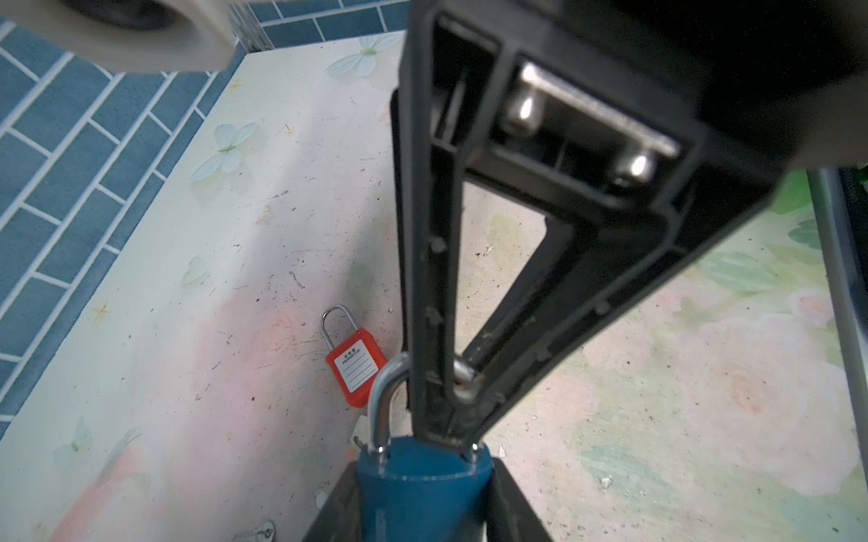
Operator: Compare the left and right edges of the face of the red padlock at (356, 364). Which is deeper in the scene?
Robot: Left.
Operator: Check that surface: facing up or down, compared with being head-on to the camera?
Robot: Up.
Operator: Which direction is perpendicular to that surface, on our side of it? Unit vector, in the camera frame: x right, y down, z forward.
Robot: (-0.21, -0.47, -0.86)
